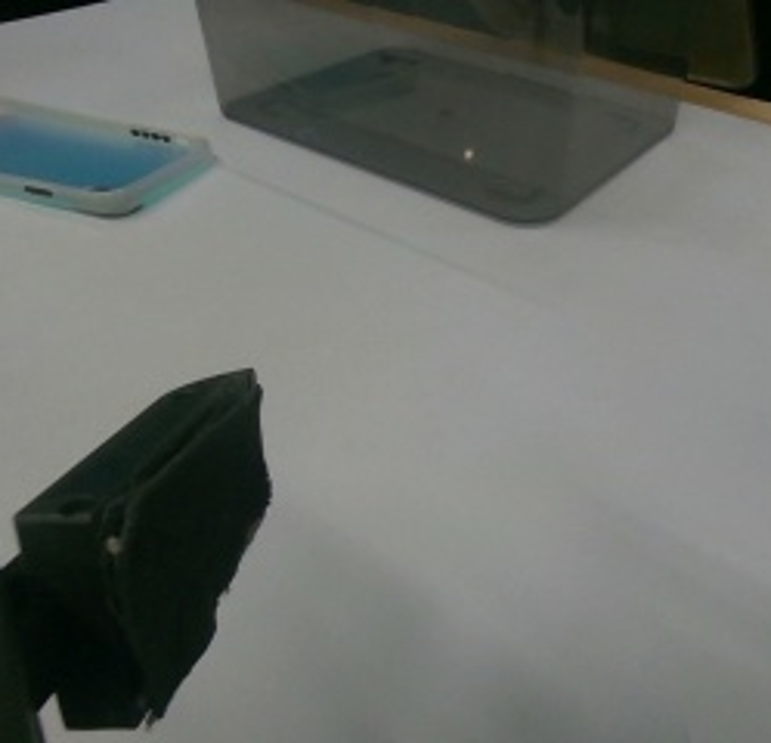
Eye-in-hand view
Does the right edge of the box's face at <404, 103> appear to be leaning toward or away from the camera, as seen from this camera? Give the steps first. Normal (right, down, forward): x=-0.66, y=0.54, z=-0.52
Result: Toward the camera
